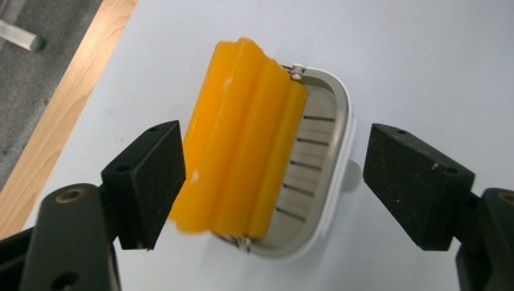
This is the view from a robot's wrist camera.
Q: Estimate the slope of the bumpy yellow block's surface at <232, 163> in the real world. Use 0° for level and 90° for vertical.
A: 43°
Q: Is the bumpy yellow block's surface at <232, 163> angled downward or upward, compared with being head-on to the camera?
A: downward
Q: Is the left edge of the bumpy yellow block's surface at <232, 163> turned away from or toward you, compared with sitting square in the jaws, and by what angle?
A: 32° toward me
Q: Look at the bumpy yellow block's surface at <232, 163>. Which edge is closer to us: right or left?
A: the left edge
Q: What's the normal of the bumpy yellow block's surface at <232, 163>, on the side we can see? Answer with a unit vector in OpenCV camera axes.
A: x=0.53, y=0.08, z=-0.84
